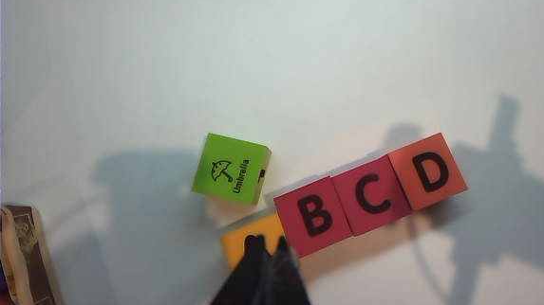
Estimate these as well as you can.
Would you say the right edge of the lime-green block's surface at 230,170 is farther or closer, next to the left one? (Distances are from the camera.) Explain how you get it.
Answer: Normal (right, down, forward): x=-0.09, y=-0.10, z=-0.99
Result: Closer
